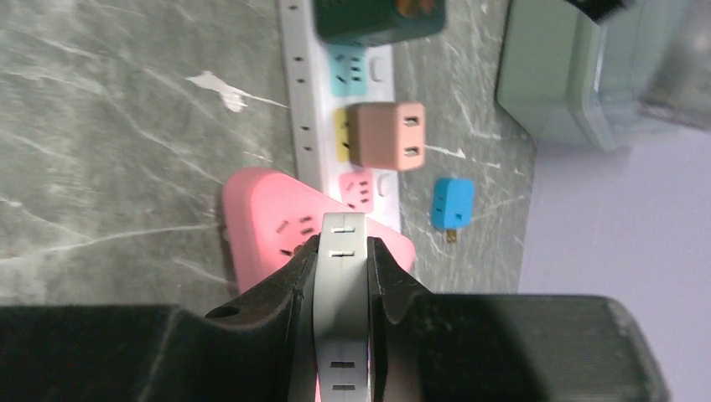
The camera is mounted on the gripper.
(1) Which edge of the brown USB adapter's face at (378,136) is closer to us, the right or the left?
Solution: right
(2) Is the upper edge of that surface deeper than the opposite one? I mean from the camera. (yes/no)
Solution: no
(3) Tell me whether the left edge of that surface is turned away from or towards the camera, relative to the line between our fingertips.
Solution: away
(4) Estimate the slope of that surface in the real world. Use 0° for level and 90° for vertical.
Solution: 87 degrees
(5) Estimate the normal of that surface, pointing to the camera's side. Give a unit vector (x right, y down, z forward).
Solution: (-0.71, 0.25, -0.66)
